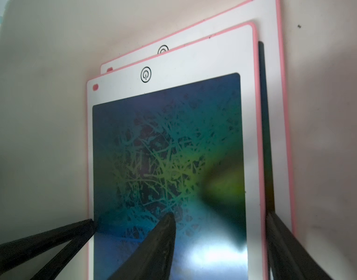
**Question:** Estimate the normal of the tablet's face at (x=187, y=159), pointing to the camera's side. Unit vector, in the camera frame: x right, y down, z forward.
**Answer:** (-0.60, 0.00, -0.80)

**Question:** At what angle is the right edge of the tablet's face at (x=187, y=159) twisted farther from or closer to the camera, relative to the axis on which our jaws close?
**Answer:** 22° closer

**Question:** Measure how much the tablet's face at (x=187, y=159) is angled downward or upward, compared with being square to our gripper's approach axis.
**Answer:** 27° up

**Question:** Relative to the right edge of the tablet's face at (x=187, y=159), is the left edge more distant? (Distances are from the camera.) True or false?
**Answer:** True

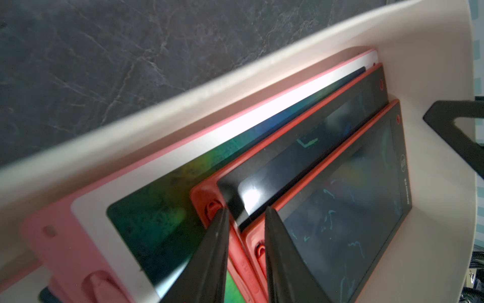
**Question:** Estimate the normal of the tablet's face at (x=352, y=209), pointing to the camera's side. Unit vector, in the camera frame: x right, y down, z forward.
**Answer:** (0.46, 0.11, -0.88)

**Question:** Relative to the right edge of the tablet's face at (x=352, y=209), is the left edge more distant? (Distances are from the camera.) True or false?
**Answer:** False

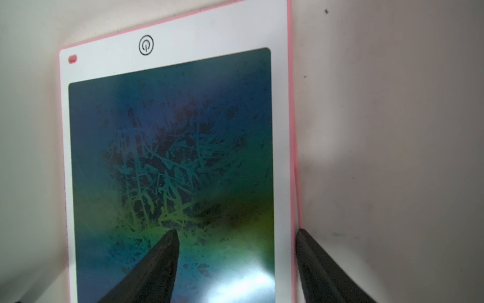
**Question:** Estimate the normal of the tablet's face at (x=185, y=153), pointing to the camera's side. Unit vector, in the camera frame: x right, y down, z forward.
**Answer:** (-0.22, 0.08, -0.97)

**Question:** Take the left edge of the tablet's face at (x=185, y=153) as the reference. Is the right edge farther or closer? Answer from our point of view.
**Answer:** Closer

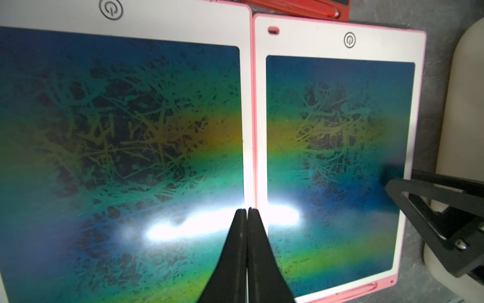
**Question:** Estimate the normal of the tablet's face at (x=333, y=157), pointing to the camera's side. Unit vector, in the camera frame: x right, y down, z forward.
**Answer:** (0.26, 0.14, -0.96)

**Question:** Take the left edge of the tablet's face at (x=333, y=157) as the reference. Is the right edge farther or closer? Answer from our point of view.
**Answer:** Farther

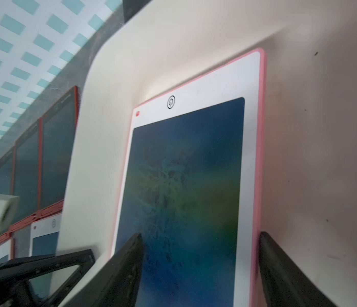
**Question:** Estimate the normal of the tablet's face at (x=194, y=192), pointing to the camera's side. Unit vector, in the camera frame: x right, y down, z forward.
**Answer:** (-0.71, -0.18, -0.68)

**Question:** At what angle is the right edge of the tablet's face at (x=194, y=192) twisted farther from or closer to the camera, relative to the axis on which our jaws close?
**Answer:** 38° closer

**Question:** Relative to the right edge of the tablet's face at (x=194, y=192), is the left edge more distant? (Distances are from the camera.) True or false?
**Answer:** True

